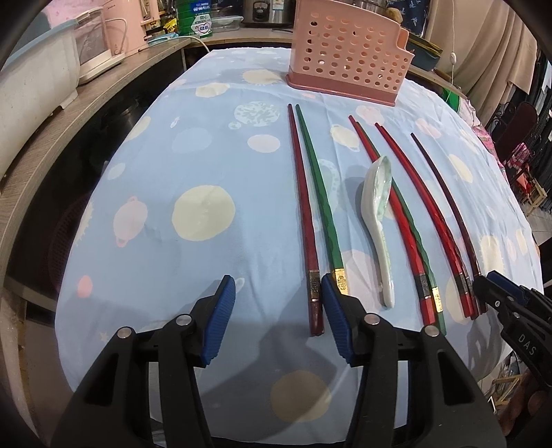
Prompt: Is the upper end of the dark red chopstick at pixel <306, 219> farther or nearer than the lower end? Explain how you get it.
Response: Ends: upper <289, 104>; lower <317, 336>
Axis, lower to upper (right, down, forward): (-0.03, -0.87, 0.49)
Result: Farther.

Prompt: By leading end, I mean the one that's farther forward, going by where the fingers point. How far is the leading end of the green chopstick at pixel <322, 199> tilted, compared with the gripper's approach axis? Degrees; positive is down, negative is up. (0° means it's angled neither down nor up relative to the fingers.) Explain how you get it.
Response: Ends: upper <296, 104>; lower <341, 295>
Axis, lower to upper (right, down, forward): (-0.07, -0.86, 0.50)
Fingers: (-0.01, -0.27, 0.96)
Result: -45

